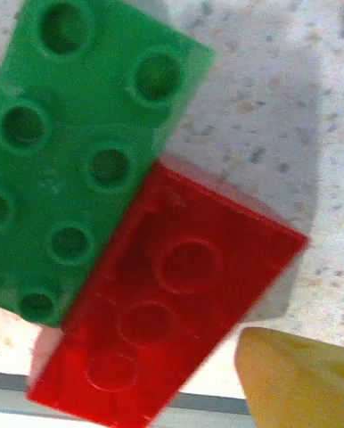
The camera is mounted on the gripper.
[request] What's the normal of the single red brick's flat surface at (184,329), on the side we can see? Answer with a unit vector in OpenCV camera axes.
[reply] (0.20, 0.35, -0.91)
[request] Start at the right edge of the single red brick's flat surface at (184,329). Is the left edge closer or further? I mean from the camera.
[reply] Closer
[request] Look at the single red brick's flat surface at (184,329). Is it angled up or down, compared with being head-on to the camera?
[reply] Down
